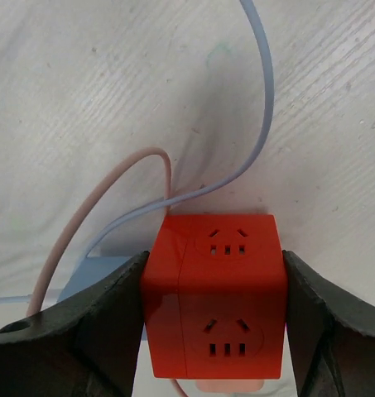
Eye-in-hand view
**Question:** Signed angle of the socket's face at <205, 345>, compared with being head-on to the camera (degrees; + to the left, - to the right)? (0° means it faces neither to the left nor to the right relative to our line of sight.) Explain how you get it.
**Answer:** Normal (right, down, forward): x=-0.14, y=0.37, z=-0.92
Result: 6

